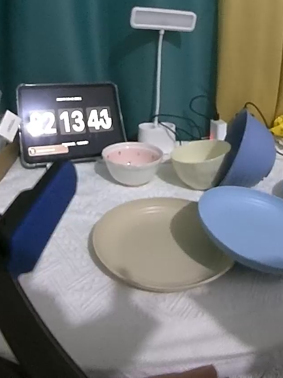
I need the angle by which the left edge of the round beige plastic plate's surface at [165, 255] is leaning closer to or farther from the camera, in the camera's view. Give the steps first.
Normal (right, down, forward): [0.00, -0.86, -0.51]
Result: Closer by 2 degrees.
